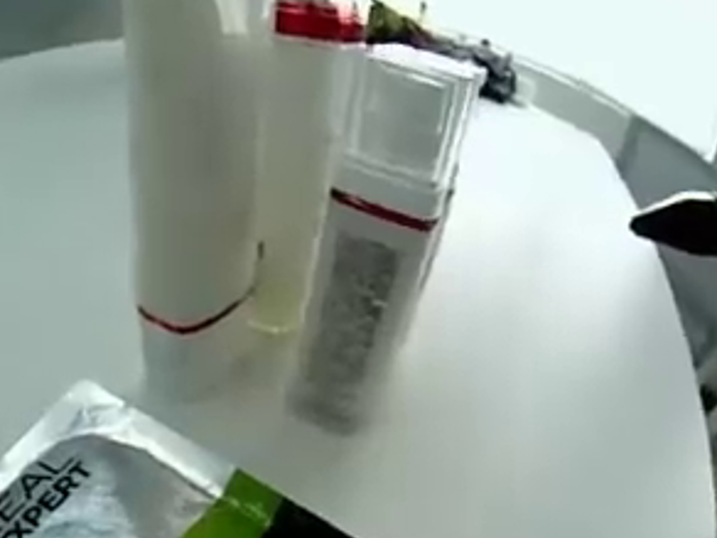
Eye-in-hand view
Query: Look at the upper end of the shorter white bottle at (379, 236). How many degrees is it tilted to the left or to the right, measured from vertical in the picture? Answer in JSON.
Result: {"direction": "right", "degrees": 15}
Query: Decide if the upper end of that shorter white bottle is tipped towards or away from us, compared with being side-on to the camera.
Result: towards
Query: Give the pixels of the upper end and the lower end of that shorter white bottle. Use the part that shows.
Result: (421, 49) and (319, 423)
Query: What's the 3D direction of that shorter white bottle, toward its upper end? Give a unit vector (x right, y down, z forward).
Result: [0.26, -0.87, -0.43]
